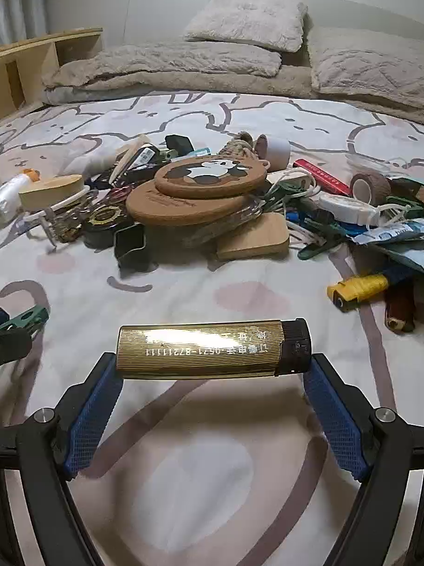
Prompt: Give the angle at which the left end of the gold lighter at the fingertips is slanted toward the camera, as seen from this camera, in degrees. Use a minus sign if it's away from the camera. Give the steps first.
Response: Ends: left (115,352); right (310,345)
Axis, right to left (right, down, forward): [-1.00, 0.04, 0.02]
Result: -2

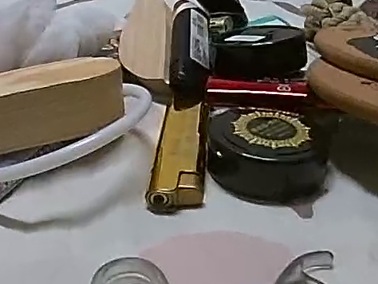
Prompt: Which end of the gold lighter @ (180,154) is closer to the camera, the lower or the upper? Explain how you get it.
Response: Ends: upper (187,95); lower (173,214)
Axis, lower to upper (right, down, forward): [0.05, -0.52, 0.85]
Result: Lower.

